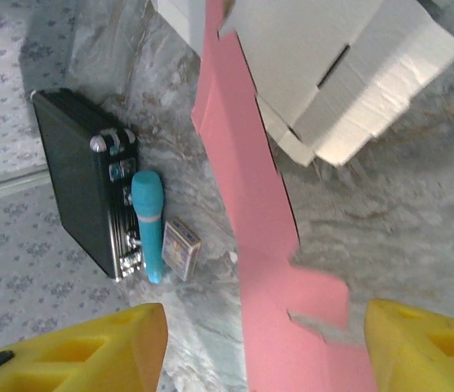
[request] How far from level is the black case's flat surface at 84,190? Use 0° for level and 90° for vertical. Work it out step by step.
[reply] Normal (right, down, forward): [-0.68, 0.37, -0.63]
Up: [-0.70, 0.36, -0.62]
Result: 1 degree
